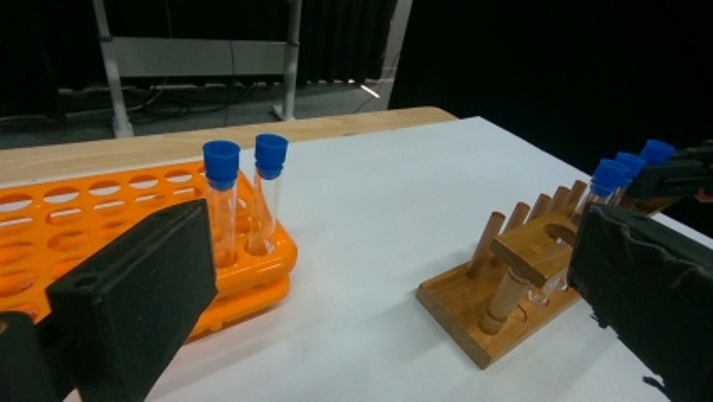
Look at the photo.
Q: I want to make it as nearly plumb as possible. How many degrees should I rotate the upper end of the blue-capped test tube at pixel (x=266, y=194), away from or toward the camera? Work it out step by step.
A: Ends: upper (x=273, y=133); lower (x=259, y=255)
Axis, lower to upper (right, down, forward): [0.23, -0.82, -0.53]
Up: [0.19, -0.81, -0.56]
Result: turn it toward the camera by 1 deg
